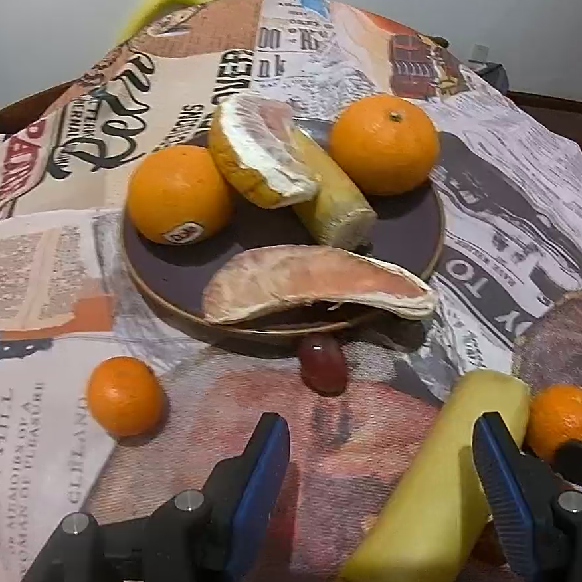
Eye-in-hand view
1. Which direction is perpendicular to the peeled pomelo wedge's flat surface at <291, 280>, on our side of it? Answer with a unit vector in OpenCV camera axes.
[-0.14, -0.66, -0.73]
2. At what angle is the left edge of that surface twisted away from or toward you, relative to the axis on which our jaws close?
toward me by 1 degree
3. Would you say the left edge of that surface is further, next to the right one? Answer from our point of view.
yes
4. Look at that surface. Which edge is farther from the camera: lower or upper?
the upper edge
